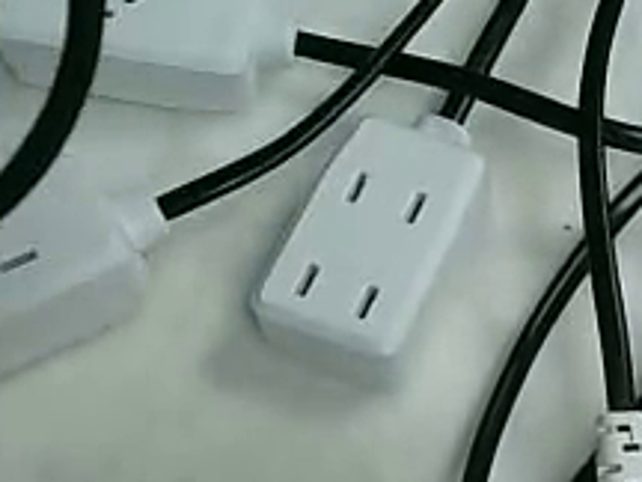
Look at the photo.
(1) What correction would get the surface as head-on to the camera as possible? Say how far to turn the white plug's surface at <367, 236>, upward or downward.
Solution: Turn it 32° downward.
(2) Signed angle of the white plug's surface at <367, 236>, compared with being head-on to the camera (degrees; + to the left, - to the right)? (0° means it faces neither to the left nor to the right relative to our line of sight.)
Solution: 11
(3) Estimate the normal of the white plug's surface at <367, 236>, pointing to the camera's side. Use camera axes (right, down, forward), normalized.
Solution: [-0.19, -0.52, -0.83]
